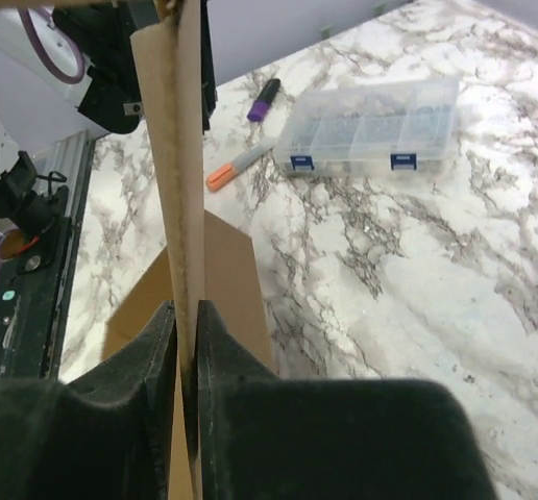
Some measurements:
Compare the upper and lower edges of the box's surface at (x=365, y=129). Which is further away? the upper edge
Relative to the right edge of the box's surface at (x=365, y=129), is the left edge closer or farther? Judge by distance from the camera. farther
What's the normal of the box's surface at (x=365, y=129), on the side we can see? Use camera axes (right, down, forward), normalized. (-0.28, -0.61, -0.74)
